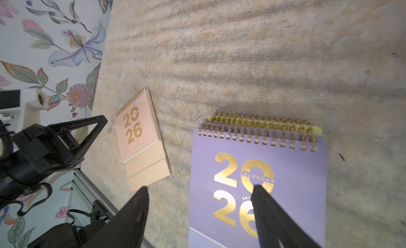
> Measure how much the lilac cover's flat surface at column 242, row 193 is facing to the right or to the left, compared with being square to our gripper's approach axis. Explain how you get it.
Normal (right, down, forward): [-0.50, -0.01, -0.87]
Fingers: [-0.02, -0.49, 0.87]
Result: To the left by 35°
